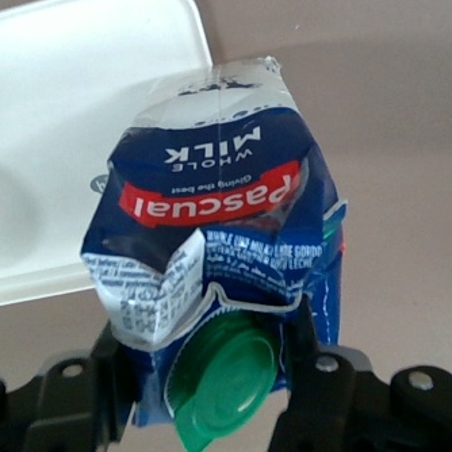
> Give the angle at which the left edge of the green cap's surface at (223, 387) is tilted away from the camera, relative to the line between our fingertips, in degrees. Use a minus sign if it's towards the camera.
-26
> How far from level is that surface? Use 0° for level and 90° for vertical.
29 degrees
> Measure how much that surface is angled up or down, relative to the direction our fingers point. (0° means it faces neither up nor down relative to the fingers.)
down by 7 degrees
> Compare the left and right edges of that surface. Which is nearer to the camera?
the left edge
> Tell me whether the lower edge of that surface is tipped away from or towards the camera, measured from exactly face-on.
away from the camera
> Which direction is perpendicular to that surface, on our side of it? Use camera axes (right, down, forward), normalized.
(0.41, 0.36, -0.84)
